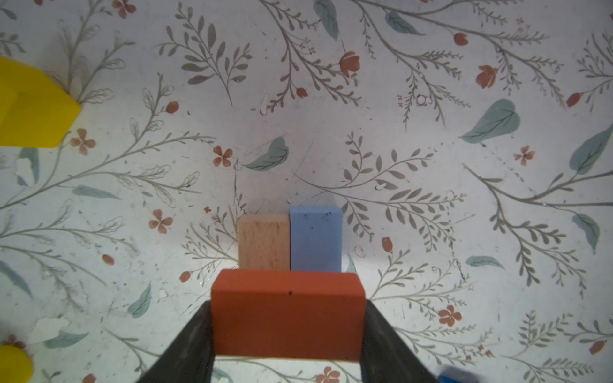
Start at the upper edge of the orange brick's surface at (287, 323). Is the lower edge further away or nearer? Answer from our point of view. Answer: Further away.
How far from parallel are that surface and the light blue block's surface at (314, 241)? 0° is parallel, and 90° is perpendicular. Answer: 3°.
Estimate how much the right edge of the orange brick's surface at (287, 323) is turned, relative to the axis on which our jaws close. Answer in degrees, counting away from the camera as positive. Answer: -3
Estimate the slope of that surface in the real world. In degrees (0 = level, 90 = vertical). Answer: 3°.
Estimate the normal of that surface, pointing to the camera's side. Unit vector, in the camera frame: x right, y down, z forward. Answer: (0.04, 0.18, -0.98)
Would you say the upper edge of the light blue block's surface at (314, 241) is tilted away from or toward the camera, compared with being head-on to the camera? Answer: Toward.
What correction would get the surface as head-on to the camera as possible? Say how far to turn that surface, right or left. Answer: Turn it 5° left.
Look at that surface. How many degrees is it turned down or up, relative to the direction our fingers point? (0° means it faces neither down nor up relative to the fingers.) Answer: 20° up.
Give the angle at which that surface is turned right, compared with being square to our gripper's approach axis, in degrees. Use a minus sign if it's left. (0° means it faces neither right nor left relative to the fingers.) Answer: -2
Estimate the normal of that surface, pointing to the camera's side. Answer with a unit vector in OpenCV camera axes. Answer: (0.06, 0.13, -0.99)
